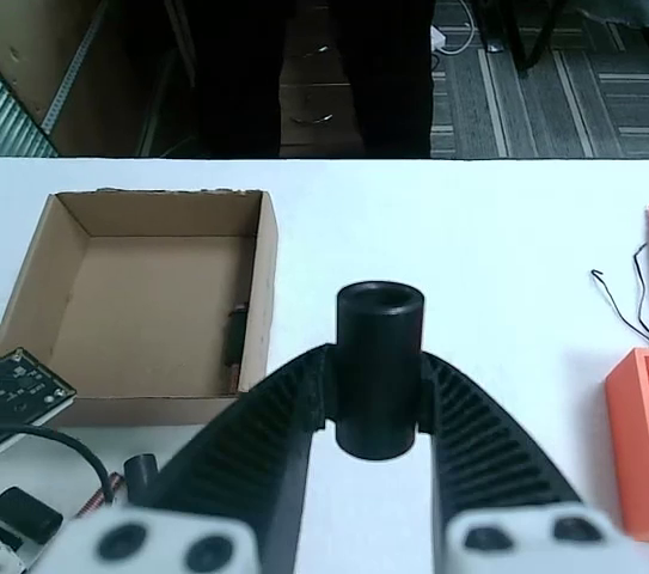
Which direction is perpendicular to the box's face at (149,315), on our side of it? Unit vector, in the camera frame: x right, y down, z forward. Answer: [-0.10, -0.51, -0.85]
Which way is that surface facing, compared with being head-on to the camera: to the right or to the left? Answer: To the left
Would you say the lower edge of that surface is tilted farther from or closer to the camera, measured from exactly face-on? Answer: Closer to the camera
